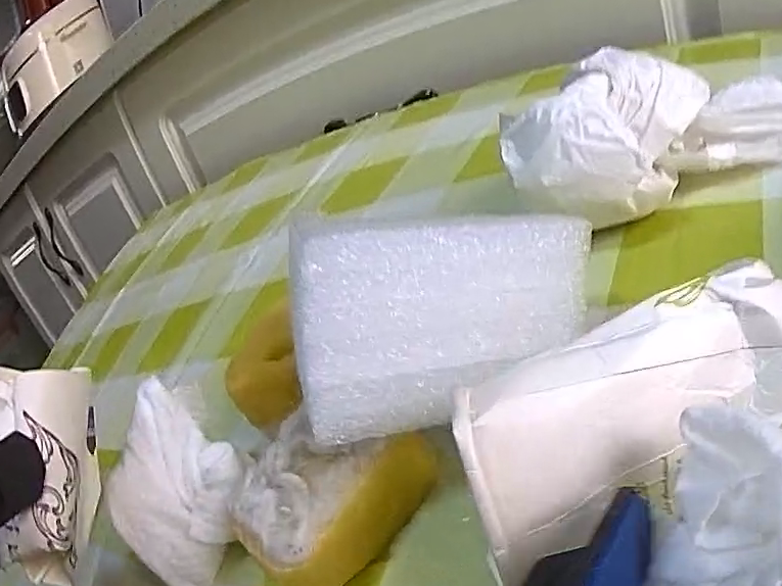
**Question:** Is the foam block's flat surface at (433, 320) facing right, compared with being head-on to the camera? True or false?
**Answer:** true

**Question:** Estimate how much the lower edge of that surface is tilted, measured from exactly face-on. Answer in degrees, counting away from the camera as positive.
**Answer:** 5

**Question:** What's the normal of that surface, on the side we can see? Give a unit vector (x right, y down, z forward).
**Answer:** (0.17, 0.04, -0.98)

